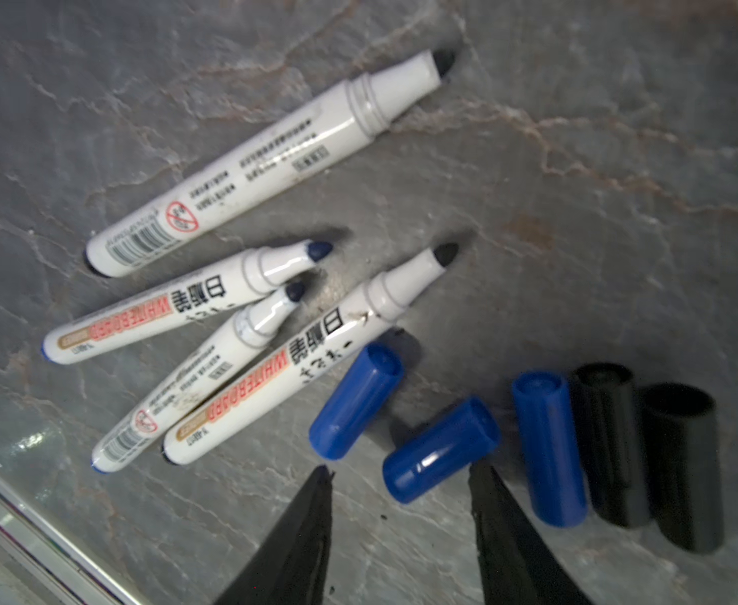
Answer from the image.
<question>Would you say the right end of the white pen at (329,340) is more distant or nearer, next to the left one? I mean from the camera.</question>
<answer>nearer</answer>
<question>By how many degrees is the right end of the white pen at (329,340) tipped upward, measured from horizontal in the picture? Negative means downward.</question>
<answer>36</answer>
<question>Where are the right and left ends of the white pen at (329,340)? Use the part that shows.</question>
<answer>(458,246) and (166,458)</answer>
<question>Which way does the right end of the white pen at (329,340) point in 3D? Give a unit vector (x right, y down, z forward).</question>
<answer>[0.74, -0.52, -0.42]</answer>
